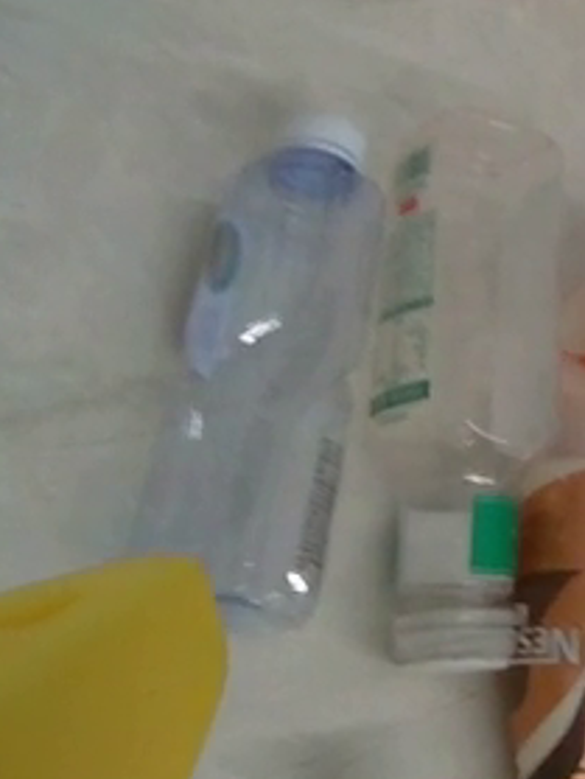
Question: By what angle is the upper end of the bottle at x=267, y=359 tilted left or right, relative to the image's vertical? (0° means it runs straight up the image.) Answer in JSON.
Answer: {"direction": "right", "degrees": 11}

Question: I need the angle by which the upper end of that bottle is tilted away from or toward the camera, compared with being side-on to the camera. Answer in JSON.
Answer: {"direction": "away", "degrees": 28}

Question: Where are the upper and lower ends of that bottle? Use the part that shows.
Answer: x=314, y=114 and x=217, y=626

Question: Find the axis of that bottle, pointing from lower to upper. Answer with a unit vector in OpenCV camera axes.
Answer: (0.12, -0.89, 0.43)

